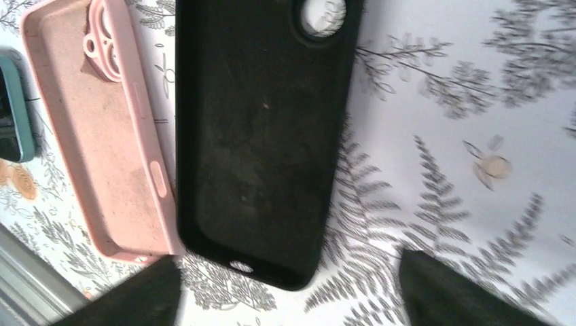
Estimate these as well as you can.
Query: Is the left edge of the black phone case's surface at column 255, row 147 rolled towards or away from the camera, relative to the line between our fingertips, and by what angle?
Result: 20° away from the camera.
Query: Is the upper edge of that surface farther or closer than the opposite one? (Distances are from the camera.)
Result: Closer.
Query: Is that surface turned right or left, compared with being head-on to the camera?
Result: Left.
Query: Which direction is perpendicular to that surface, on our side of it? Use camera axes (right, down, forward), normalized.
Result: [-0.38, 0.26, -0.89]
